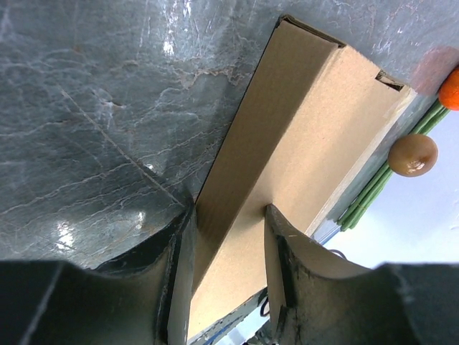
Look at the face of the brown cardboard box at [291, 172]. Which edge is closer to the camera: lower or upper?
Upper
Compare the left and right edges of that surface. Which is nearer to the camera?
Left
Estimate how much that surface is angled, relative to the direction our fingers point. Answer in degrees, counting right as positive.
37
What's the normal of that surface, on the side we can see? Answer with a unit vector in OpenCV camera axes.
[0.60, 0.60, -0.53]
